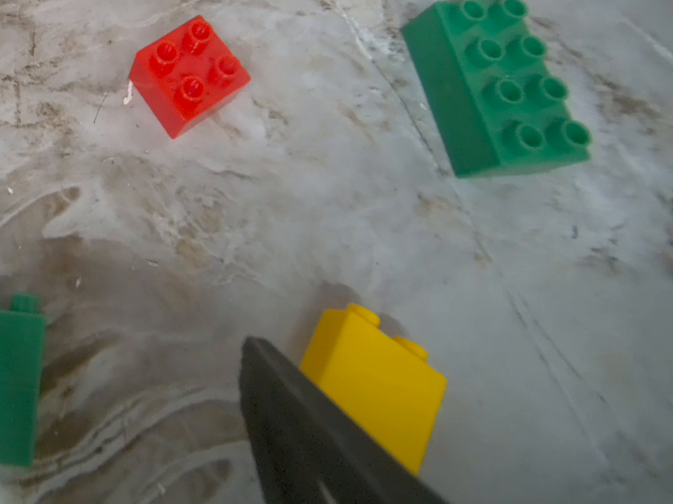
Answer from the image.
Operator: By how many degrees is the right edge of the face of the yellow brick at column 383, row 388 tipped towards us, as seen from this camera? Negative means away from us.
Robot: -34
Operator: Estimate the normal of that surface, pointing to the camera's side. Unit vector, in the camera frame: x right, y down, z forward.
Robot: (0.52, -0.13, -0.84)
